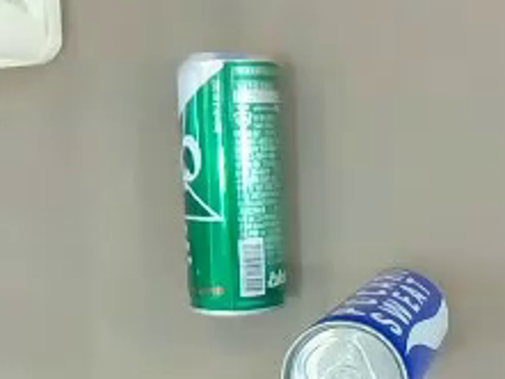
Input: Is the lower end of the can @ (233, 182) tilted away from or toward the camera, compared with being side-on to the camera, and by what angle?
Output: 2° away from the camera
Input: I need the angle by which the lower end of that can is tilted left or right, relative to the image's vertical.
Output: 4° right
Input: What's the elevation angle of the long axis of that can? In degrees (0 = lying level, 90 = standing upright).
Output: 3°
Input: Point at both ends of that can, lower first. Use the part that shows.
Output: (241, 312) and (224, 51)
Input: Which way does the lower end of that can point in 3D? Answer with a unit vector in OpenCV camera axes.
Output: (0.06, 1.00, 0.04)
